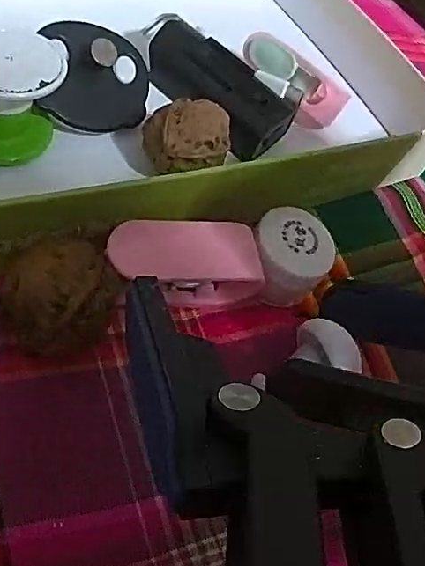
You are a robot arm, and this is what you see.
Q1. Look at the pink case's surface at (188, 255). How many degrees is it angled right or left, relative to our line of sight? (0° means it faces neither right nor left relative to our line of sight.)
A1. right by 31°

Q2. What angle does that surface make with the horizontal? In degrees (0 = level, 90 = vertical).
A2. 11°

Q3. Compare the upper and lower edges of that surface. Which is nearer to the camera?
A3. lower

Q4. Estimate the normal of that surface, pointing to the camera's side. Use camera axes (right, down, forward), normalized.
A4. x=0.51, y=-0.36, z=-0.78

